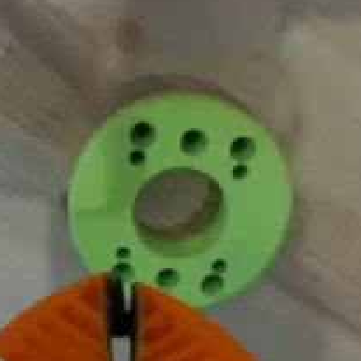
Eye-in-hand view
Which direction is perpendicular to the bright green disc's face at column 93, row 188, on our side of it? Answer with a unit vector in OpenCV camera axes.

x=0.10, y=0.33, z=-0.94

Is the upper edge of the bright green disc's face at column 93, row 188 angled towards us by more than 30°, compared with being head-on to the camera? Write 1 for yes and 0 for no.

0

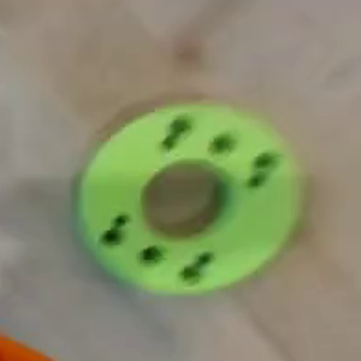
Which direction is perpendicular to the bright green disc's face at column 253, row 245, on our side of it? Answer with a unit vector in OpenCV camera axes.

x=0.20, y=0.00, z=-0.98

